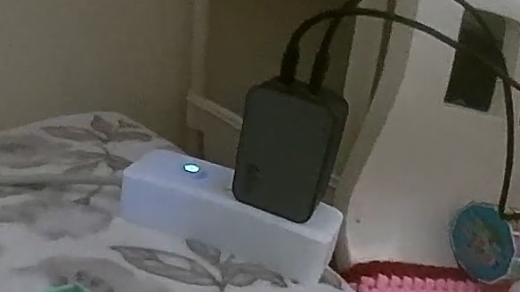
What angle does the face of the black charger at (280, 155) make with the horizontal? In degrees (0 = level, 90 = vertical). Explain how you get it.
Normal (right, down, forward): (-0.29, 0.32, -0.90)
Up: (0.18, -0.93, -0.33)
Result: 87°
